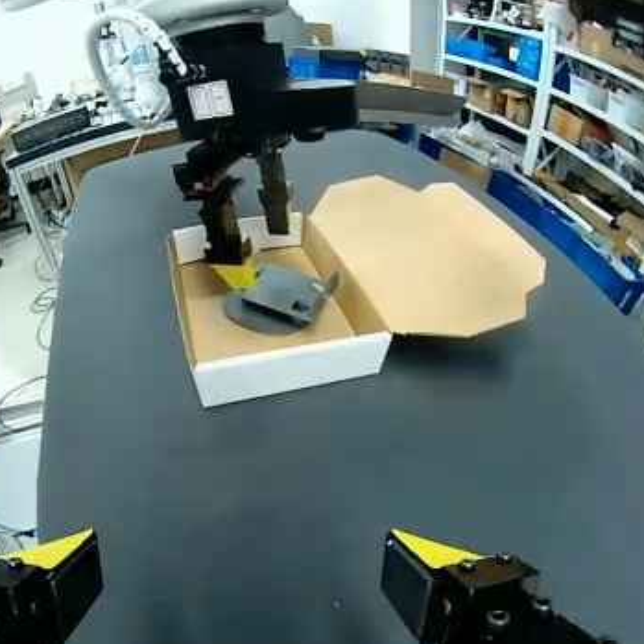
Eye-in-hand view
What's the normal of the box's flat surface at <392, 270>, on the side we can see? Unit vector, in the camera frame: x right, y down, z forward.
x=-0.13, y=-0.67, z=-0.73
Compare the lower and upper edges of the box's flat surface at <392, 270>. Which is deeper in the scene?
upper
